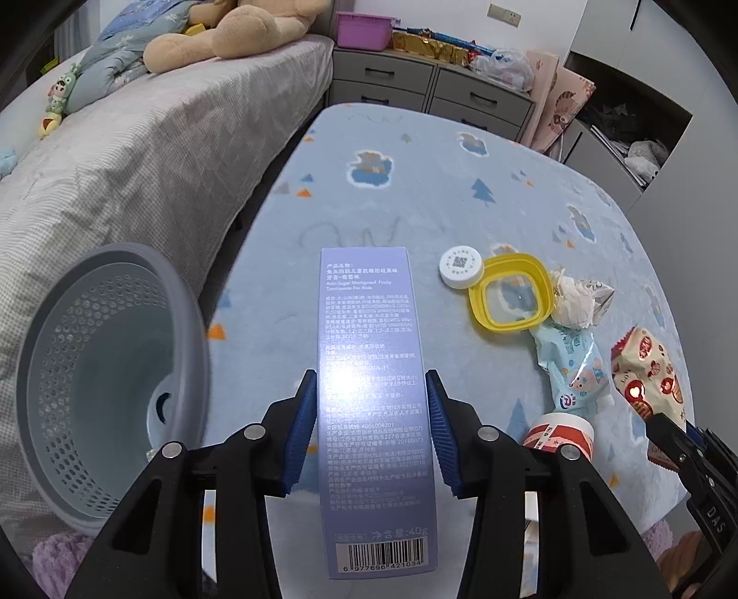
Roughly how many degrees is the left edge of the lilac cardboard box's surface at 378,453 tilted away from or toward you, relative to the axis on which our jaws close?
Toward me by 3°.
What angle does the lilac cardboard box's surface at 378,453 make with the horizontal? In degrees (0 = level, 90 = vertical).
3°.
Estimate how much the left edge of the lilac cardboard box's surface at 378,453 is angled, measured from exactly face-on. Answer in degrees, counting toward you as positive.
6
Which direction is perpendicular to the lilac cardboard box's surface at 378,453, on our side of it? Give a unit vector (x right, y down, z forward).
(0.07, -0.52, -0.85)
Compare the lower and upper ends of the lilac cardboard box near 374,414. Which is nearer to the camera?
The lower end.
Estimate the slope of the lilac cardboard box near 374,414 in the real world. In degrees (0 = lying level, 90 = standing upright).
1°.
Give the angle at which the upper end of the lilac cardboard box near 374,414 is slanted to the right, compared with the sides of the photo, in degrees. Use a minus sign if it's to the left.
-3
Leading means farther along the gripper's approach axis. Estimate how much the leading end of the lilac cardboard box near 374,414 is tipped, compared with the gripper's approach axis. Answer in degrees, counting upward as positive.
47
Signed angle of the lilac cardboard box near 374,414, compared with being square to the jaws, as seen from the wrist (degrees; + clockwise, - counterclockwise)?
-4
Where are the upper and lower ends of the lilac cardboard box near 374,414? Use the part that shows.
365,245 and 383,577
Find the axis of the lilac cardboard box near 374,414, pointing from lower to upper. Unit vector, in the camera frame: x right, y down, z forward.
(-0.05, -0.86, 0.50)
